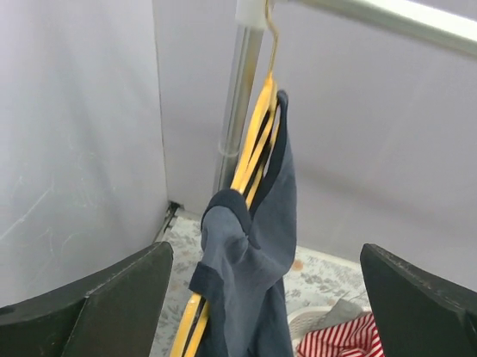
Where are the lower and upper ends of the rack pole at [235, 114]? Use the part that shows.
[221, 193] and [250, 27]
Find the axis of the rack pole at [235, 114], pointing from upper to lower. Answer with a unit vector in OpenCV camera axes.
[-0.15, 0.69, 0.70]
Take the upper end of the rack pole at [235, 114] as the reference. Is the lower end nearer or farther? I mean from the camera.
Farther
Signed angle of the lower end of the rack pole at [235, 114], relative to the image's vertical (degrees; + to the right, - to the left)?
-10
